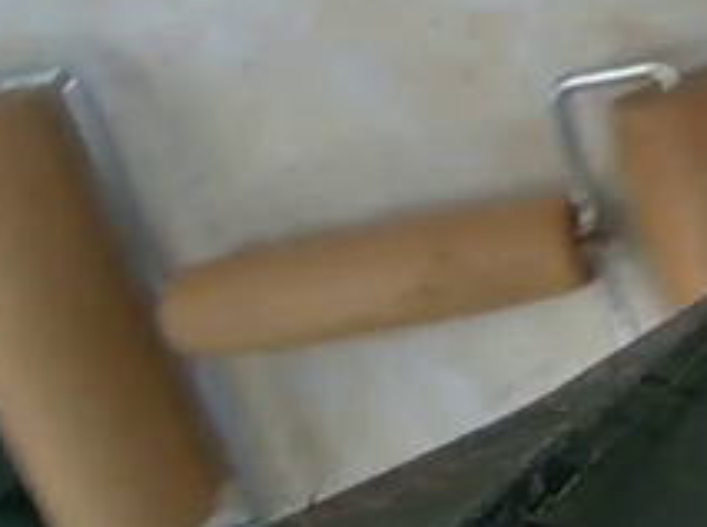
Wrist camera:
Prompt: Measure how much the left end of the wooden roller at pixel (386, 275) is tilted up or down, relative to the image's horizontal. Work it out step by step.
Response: Ends: left (159, 316); right (588, 239)
Result: 10° down

